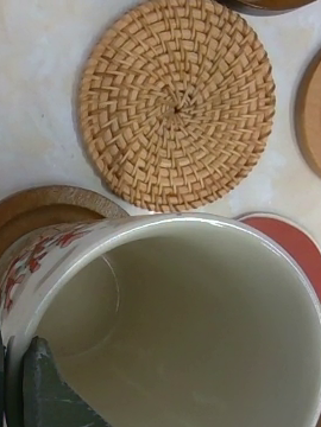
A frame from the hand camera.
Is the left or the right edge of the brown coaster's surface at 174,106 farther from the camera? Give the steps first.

Normal (right, down, forward): [0.41, 0.09, -0.91]
Result: Right

